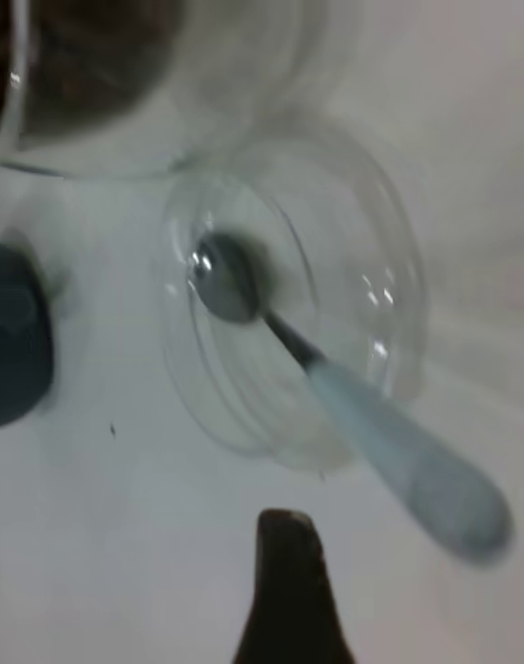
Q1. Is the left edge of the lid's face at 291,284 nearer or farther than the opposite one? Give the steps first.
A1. Normal (right, down, forward): x=-0.80, y=0.16, z=-0.57
Result: farther

